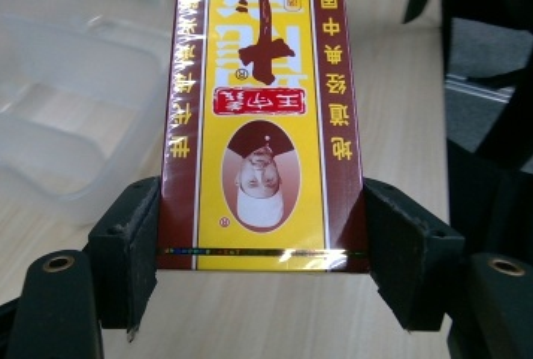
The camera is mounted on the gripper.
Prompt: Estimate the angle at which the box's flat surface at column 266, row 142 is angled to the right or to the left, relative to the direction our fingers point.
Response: 0 degrees

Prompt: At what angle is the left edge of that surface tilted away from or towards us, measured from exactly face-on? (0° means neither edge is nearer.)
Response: Towards by 6 degrees

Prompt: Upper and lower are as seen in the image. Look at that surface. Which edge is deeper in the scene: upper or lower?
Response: Upper

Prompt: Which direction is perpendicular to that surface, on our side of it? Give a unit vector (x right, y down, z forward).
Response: (0.11, -0.27, -0.96)

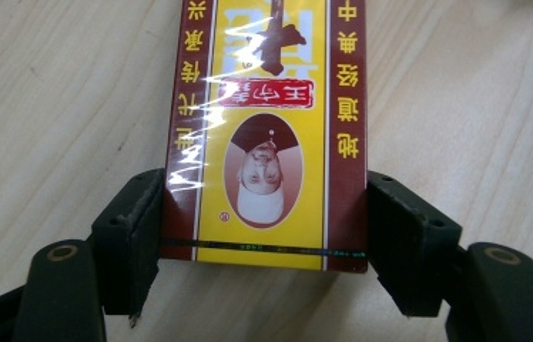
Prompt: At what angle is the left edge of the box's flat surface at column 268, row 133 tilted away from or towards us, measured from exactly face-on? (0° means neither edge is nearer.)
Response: Away by 1 degree

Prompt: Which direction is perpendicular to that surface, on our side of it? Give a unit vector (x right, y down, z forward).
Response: (-0.02, -0.15, -0.99)

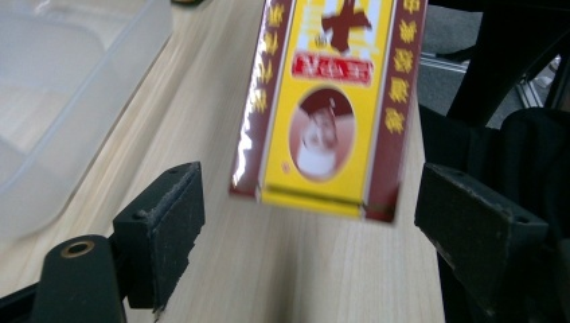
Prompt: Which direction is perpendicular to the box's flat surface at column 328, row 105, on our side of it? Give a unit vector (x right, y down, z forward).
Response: (-0.06, -0.03, -1.00)

